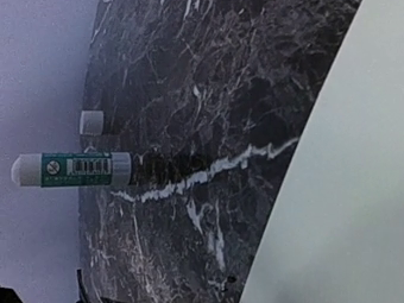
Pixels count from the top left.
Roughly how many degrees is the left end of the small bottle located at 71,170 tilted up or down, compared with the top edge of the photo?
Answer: down by 1°
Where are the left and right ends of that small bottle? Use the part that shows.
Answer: 12,171 and 131,169
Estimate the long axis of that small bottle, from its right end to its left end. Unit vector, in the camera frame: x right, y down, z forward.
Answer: [-0.92, -0.05, -0.39]
